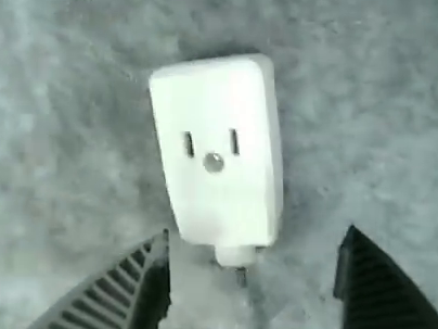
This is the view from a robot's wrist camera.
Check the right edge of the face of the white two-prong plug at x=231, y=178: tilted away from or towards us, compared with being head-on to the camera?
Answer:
towards us
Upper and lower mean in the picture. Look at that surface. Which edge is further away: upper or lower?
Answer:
the lower edge
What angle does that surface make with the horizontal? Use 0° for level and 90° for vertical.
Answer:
5 degrees
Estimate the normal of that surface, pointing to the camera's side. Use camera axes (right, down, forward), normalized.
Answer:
(-0.29, 0.31, -0.91)
